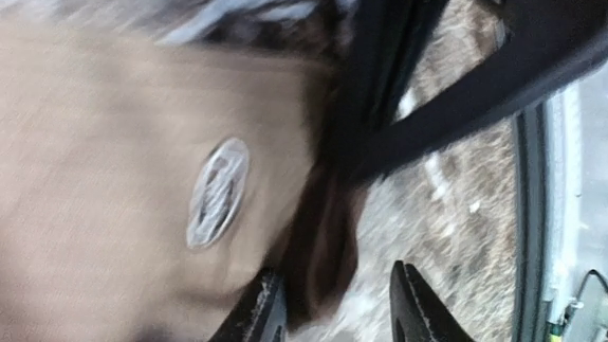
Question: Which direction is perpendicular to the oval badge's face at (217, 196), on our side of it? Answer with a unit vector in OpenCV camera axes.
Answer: (0.52, 0.18, -0.84)

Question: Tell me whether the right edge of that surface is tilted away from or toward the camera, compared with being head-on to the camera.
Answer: away

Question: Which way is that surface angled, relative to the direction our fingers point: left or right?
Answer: right

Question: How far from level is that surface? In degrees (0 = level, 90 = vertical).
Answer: 1°

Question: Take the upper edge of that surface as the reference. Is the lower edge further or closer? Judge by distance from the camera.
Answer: further

